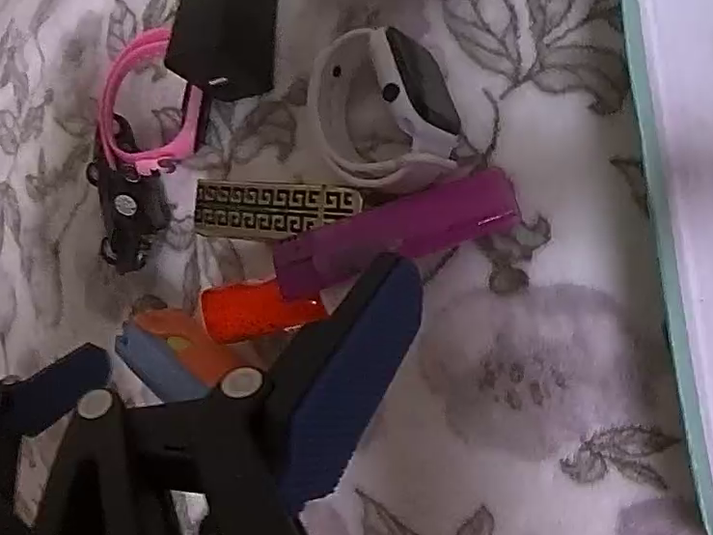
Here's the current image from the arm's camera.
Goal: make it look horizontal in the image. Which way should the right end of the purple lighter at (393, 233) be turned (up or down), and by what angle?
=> turn it 20° down
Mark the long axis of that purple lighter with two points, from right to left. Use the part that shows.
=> (513, 189) and (274, 275)
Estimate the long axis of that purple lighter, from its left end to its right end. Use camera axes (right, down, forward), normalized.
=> x=0.92, y=-0.34, z=-0.20
